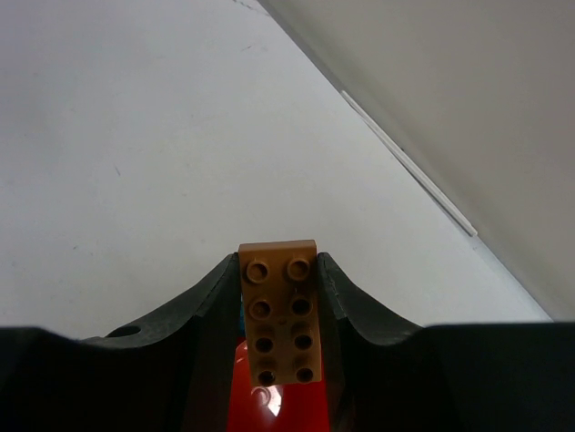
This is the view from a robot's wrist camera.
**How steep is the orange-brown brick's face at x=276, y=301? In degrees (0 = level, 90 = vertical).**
37 deg.

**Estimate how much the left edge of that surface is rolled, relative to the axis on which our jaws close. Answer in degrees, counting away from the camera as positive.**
-4

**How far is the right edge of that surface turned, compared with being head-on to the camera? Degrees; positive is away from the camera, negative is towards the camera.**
2

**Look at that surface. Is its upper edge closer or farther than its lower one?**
Closer.

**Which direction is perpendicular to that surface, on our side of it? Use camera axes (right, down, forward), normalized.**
[0.06, 0.14, -0.99]

